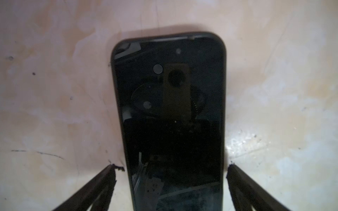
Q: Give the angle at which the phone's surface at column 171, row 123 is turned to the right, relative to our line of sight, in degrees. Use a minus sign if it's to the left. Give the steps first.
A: Normal (right, down, forward): (-0.04, 0.21, -0.98)
Result: -1
